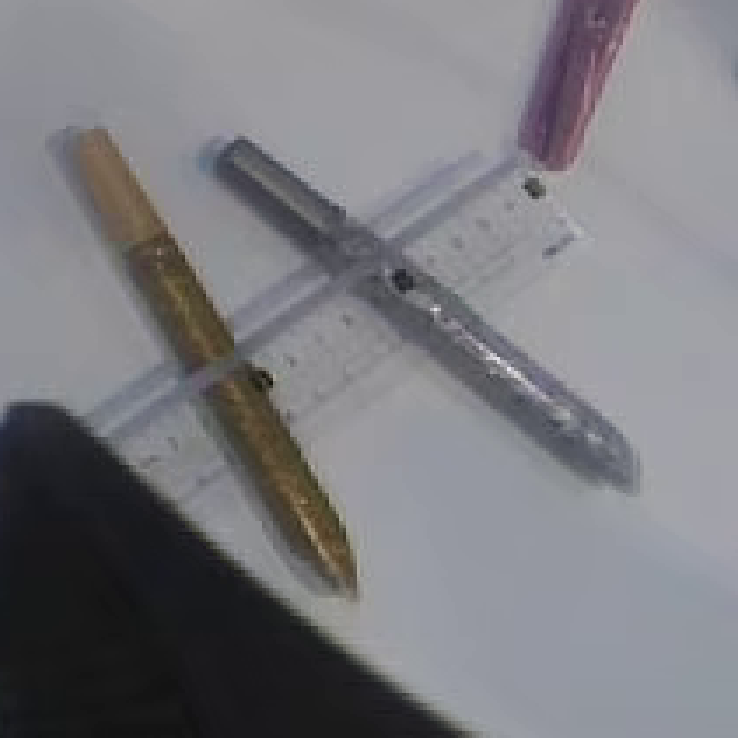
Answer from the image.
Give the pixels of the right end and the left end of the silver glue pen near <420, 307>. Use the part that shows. <637, 484> and <225, 147>
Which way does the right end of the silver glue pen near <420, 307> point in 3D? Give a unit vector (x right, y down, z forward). (0.72, 0.64, 0.25)
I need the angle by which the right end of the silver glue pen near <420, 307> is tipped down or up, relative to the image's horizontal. Down by 39 degrees.
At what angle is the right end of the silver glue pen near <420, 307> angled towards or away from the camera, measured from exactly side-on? Away by 14 degrees.
